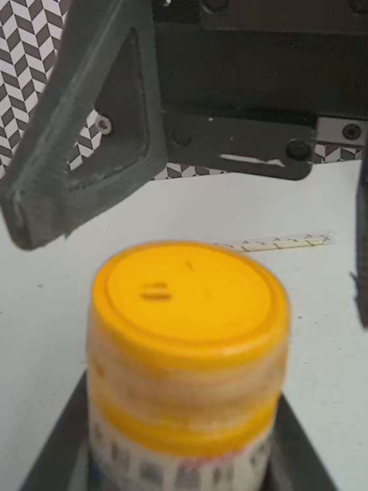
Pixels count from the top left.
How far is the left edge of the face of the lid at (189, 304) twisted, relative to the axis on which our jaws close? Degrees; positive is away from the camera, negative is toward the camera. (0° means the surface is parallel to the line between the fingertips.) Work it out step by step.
Normal (right, down, forward): (0.06, -0.83, -0.55)
Line between the fingertips: (1.00, -0.01, 0.07)
Result: -2
